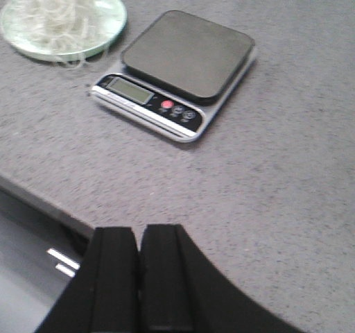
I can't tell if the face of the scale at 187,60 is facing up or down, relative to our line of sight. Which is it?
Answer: Up.
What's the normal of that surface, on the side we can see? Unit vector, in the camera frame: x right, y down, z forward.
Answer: [0.13, -0.55, -0.82]
